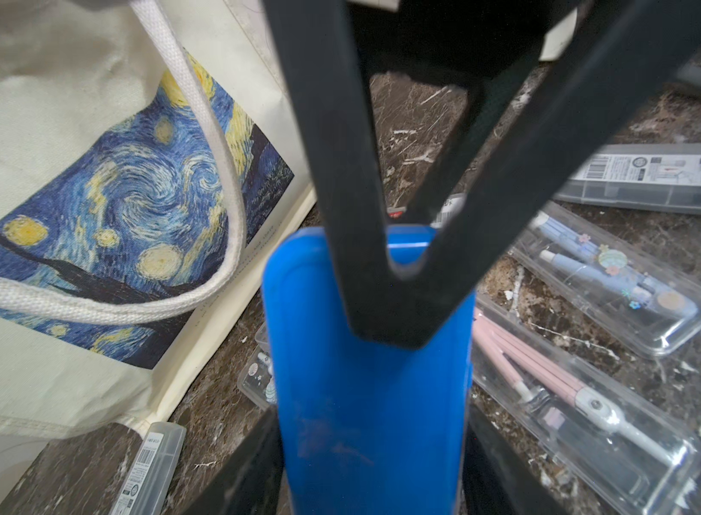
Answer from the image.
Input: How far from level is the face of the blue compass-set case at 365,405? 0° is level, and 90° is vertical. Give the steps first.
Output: Normal (right, down, forward): (-0.08, 0.28, -0.96)
Up: (-0.49, -0.56, -0.66)
Result: 59 degrees
